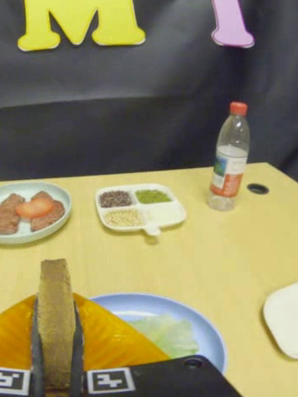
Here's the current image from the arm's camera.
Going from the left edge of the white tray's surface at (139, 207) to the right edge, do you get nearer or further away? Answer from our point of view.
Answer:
further away
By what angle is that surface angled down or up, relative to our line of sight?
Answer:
up by 57 deg
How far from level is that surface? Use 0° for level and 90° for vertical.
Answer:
1 deg
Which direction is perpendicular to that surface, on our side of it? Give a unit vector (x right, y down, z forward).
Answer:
[0.09, -0.86, -0.51]
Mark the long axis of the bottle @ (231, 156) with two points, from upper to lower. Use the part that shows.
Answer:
(238, 101) and (219, 210)
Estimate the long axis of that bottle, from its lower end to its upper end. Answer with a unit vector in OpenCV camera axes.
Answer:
[0.11, -0.90, -0.43]
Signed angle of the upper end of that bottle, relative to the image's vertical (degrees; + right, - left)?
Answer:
10
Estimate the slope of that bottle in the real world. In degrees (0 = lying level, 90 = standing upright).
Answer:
86 deg
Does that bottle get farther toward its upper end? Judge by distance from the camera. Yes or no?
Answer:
no
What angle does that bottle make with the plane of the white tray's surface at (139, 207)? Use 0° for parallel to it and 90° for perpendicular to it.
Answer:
85 deg
